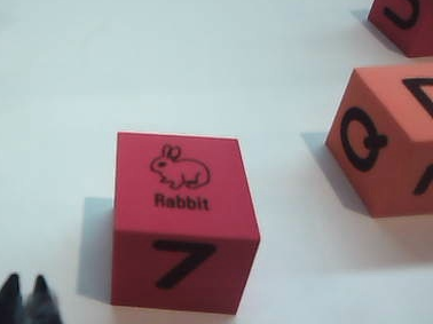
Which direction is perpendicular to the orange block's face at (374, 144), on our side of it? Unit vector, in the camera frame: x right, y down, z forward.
[-0.94, 0.11, -0.31]

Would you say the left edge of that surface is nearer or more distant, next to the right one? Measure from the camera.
More distant

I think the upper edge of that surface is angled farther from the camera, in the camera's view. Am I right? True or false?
False

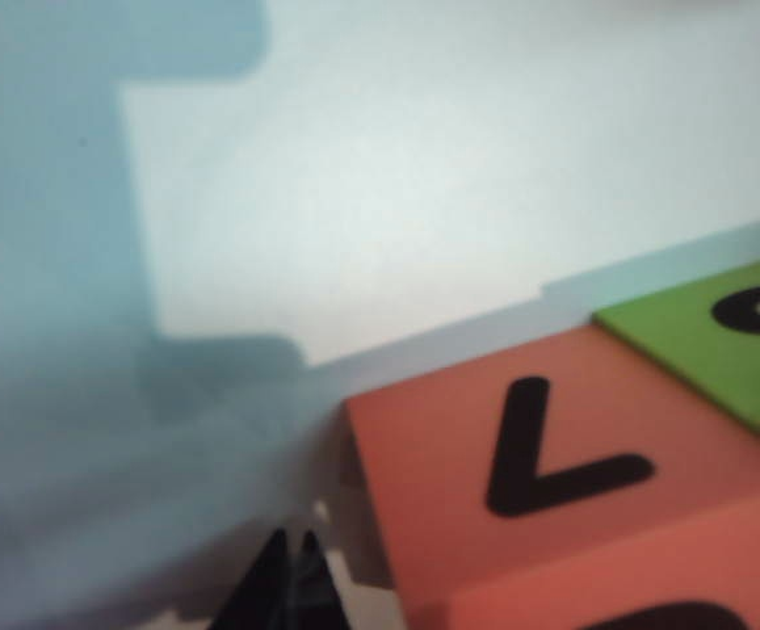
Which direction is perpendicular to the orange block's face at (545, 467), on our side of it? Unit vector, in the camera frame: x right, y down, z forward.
[-0.25, -0.90, -0.35]

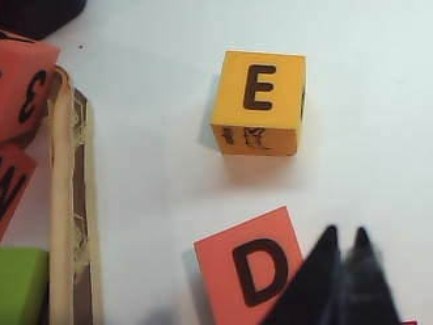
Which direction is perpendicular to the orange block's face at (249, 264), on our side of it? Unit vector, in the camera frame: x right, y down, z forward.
[-0.15, -0.33, -0.93]

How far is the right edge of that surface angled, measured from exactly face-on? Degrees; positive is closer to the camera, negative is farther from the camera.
6

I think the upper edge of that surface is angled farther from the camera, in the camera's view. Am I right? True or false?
True

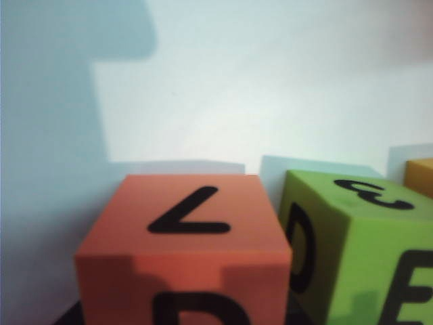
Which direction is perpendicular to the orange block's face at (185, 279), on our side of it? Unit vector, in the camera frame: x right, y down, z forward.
[0.06, 0.31, -0.95]

